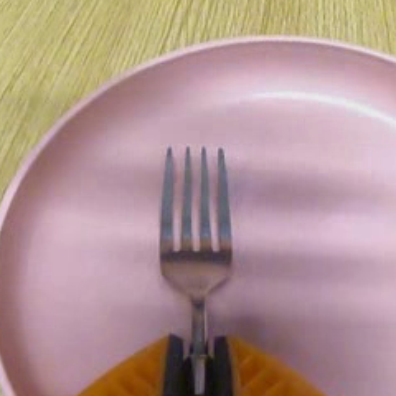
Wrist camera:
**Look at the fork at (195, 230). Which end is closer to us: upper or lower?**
The lower end.

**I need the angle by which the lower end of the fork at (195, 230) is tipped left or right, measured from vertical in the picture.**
0 degrees.

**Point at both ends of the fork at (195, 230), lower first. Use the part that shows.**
(195, 312) and (195, 147)

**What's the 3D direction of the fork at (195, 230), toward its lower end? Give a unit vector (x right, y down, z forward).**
(0.00, 0.87, -0.49)

